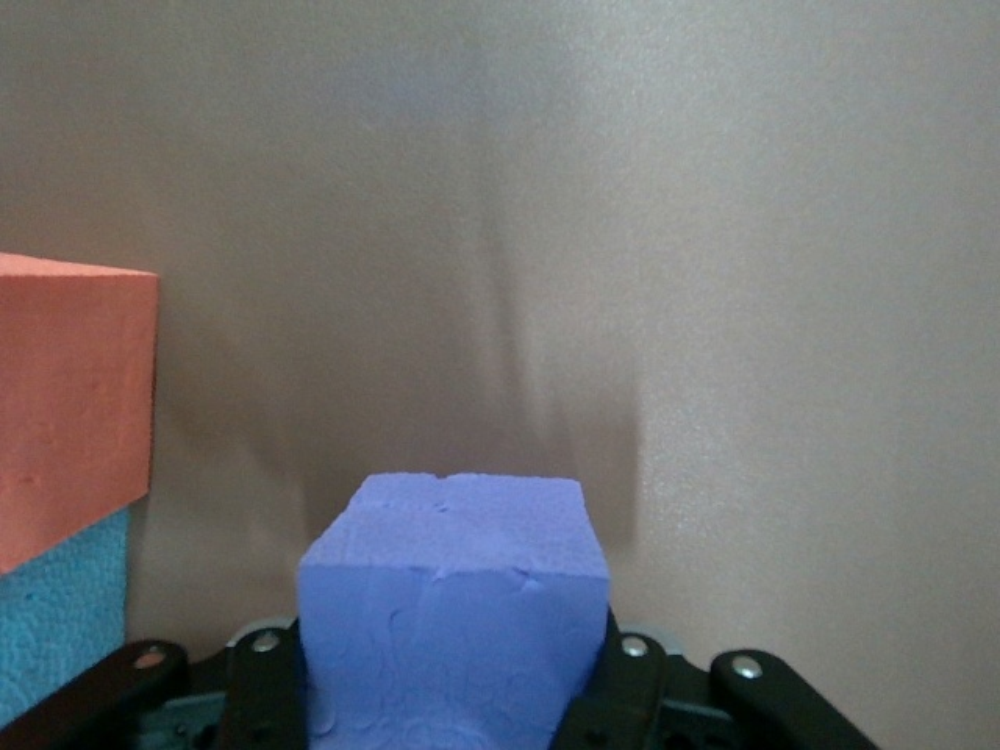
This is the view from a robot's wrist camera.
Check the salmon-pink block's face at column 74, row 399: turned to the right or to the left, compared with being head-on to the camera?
Right.

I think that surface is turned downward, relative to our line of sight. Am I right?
Yes.

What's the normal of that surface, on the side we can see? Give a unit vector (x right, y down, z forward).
x=0.99, y=0.12, z=0.01

